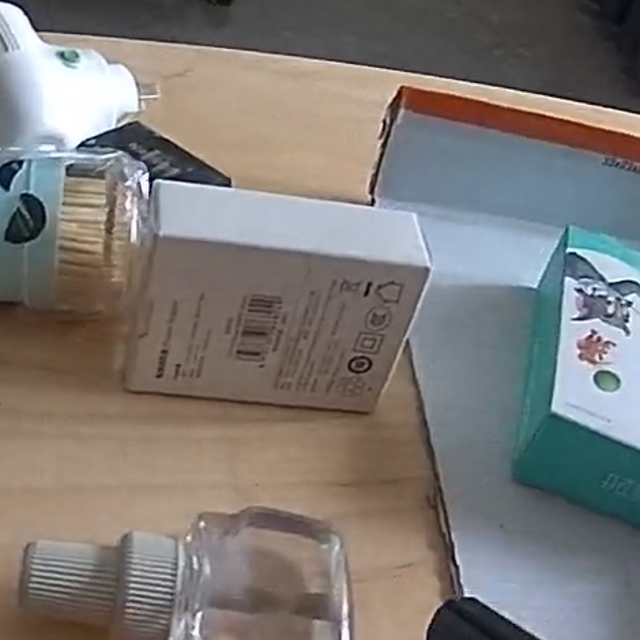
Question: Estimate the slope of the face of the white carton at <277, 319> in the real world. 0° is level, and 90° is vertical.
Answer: 89 degrees.

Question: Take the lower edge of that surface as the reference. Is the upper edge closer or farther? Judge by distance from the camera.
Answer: Closer.

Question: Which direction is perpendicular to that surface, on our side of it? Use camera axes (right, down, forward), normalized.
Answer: [0.12, 0.65, -0.75]

